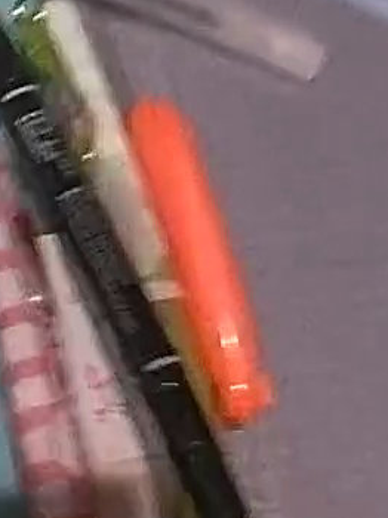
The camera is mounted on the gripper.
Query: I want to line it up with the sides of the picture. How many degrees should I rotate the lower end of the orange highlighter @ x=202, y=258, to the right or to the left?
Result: turn it 17° to the left
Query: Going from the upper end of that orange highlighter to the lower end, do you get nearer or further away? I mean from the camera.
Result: nearer
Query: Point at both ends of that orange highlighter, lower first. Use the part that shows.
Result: x=248, y=423 and x=147, y=96
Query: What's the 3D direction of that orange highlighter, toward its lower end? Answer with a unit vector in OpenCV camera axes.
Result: (0.29, 0.89, -0.35)
